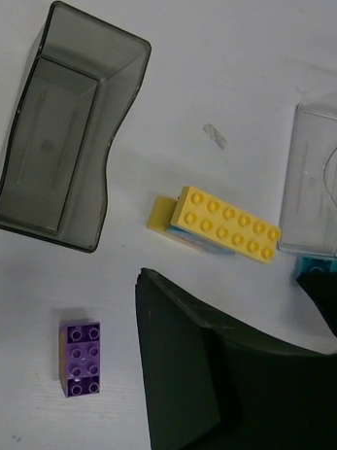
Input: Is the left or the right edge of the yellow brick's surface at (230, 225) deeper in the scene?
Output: the right edge
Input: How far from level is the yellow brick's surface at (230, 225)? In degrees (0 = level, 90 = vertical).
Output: 1 deg
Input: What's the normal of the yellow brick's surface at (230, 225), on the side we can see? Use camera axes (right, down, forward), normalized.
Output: x=0.57, y=0.03, z=-0.82
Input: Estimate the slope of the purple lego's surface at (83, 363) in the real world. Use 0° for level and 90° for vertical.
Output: 0 deg
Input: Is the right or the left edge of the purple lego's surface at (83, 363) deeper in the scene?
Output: the right edge
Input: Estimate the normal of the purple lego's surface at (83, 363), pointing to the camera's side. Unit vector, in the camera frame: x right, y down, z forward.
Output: x=0.57, y=0.03, z=-0.82
